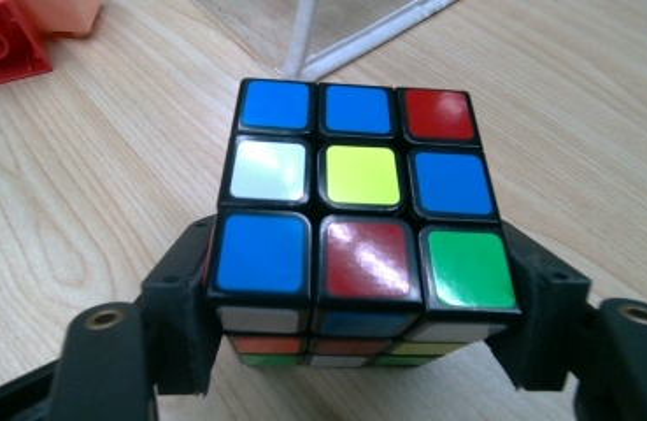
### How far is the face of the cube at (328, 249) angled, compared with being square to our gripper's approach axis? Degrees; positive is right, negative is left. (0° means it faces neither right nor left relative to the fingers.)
4

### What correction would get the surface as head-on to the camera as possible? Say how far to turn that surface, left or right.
turn it 6 deg left

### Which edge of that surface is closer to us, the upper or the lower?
the lower edge

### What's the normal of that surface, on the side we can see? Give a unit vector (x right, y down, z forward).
x=0.08, y=-0.46, z=-0.88

